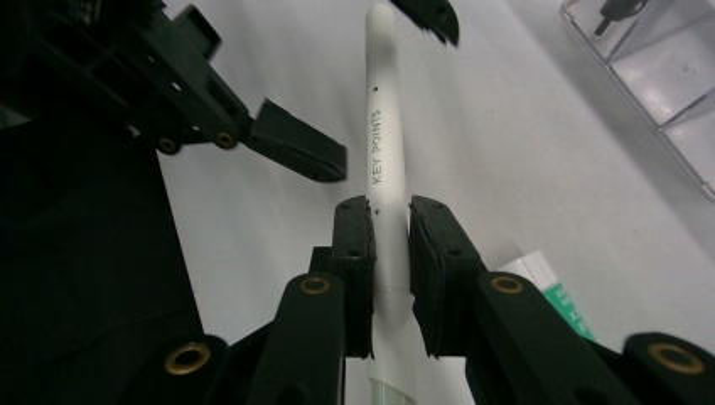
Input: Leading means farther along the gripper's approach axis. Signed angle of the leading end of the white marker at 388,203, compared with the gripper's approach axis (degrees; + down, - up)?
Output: -49
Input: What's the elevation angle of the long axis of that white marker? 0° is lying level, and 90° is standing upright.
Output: 8°
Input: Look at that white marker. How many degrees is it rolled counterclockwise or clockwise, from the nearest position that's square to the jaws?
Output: counterclockwise by 1°
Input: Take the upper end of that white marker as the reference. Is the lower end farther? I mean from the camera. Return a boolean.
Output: false
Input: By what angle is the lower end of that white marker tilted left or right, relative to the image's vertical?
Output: right by 3°
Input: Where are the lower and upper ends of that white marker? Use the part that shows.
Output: 397,404 and 378,4
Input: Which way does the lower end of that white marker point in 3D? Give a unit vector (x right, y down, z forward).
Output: x=0.01, y=0.92, z=-0.40
